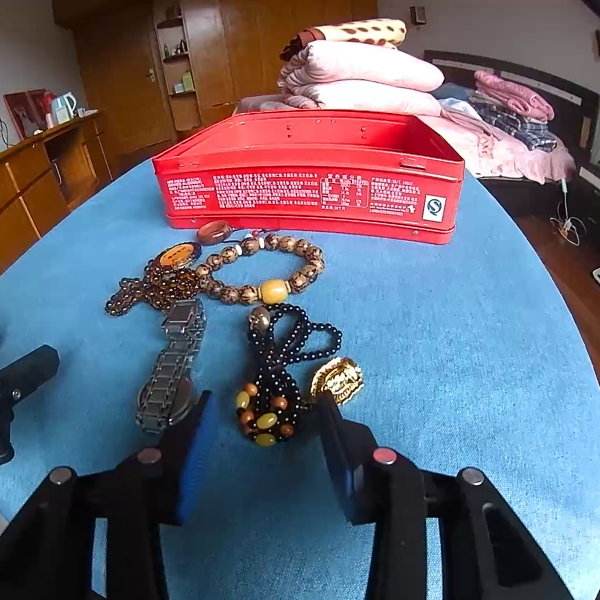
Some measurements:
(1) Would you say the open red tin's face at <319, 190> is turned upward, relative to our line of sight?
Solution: No
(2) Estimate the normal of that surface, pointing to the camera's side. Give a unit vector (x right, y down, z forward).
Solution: x=-0.19, y=0.66, z=-0.72
